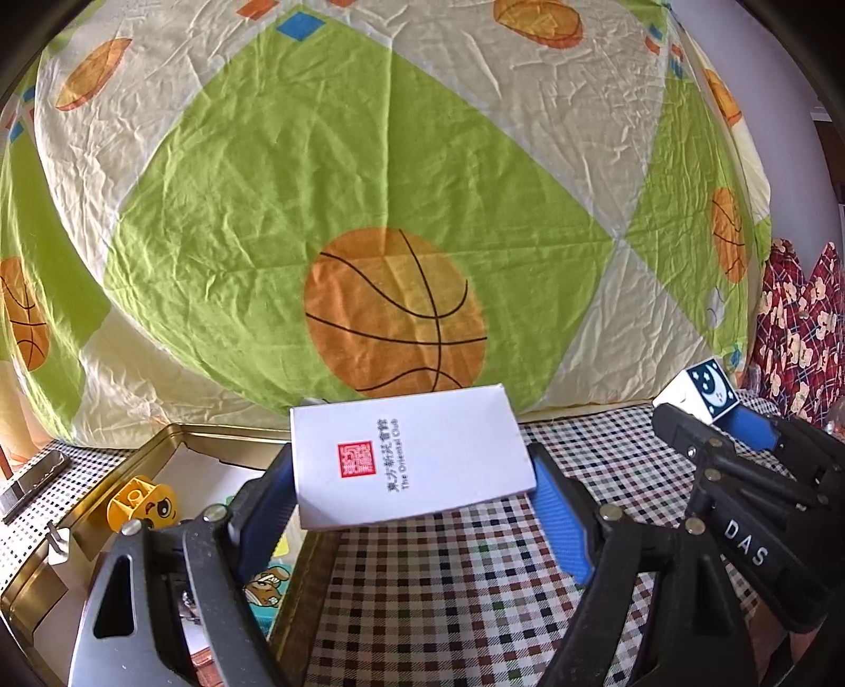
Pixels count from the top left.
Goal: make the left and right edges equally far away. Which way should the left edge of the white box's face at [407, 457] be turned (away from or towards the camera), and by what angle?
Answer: turn it 4° away from the camera
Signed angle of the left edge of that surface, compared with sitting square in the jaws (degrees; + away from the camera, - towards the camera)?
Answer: -4
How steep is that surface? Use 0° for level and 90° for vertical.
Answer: 39°
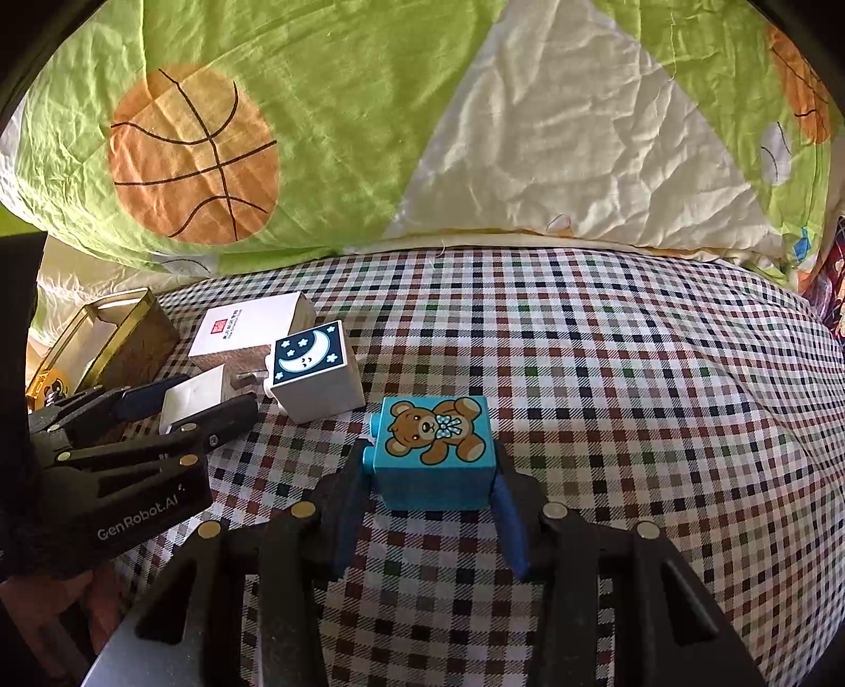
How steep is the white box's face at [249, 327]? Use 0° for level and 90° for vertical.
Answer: 6°
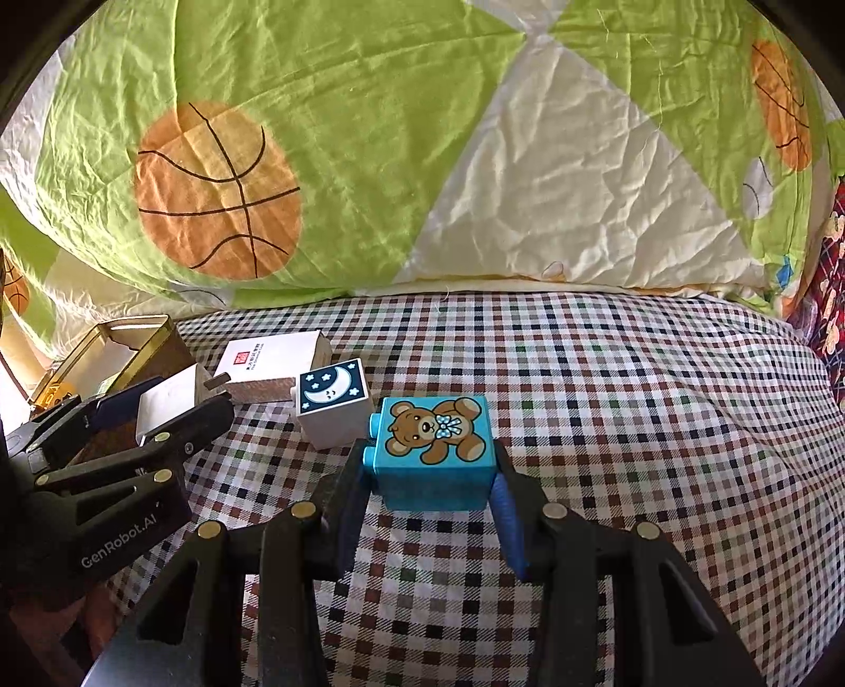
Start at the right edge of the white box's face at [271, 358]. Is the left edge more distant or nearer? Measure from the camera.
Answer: more distant
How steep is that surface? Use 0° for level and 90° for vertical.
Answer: 5°
